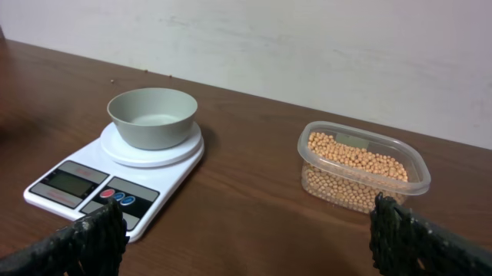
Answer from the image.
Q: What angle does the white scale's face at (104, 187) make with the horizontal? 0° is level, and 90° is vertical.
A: 6 deg
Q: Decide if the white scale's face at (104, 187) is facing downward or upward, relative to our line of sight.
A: upward
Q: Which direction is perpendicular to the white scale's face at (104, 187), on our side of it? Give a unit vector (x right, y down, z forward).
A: [0.07, -0.79, -0.61]
